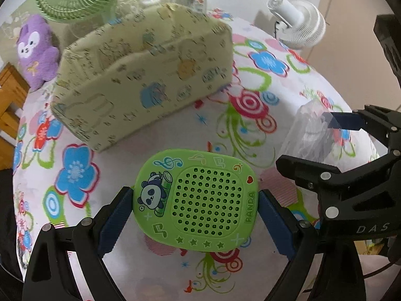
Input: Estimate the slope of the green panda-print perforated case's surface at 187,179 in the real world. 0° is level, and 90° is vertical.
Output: 5 deg
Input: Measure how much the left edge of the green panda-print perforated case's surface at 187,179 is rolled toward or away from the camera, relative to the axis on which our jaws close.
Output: 1 deg away
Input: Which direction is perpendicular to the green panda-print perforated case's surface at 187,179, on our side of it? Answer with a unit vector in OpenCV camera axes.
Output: [0.04, -0.32, -0.95]
